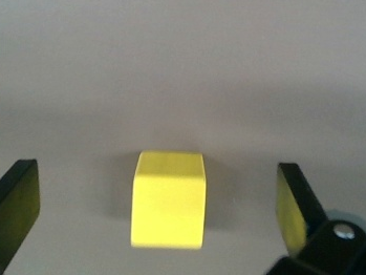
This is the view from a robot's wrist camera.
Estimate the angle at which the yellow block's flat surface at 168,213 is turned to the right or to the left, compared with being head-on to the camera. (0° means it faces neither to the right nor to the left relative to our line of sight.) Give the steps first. Normal (right, down, forward): (-0.03, 0.26, -0.97)
Result: 4 deg to the left
